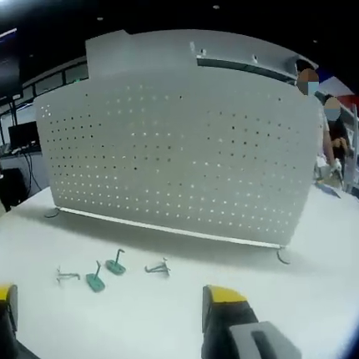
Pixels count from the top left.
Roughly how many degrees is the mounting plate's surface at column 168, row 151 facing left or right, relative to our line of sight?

Left by 10 deg

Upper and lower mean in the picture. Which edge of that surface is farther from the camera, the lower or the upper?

Lower

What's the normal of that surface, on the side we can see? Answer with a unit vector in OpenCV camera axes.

x=-0.12, y=0.34, z=-0.93

